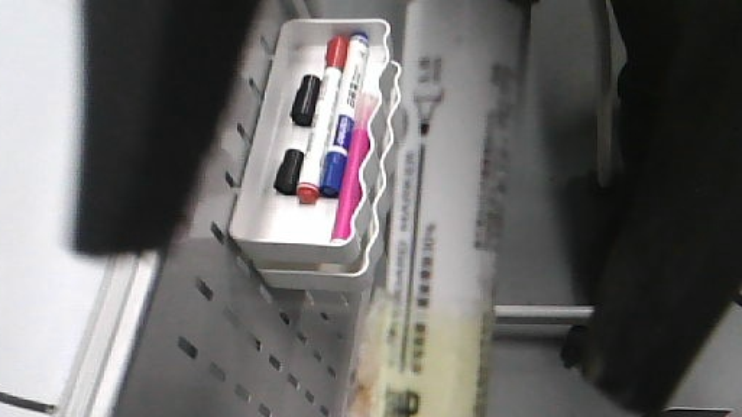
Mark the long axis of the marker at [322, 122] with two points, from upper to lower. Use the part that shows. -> [341, 35] and [304, 203]
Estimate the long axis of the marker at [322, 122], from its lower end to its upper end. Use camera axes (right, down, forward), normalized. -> x=0.15, y=-0.81, z=0.56
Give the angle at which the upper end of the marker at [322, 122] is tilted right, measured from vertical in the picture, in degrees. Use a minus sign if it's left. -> 13
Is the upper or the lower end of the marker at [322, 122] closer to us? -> The lower end.
